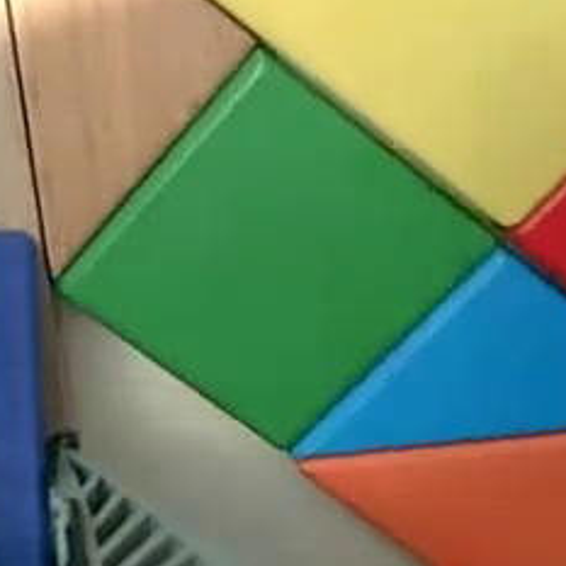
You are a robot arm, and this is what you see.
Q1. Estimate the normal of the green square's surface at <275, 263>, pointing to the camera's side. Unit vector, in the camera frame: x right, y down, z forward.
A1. [0.15, 0.41, -0.90]

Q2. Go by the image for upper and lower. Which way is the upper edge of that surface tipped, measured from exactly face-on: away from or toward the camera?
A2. toward the camera

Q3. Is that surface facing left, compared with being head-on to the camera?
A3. no

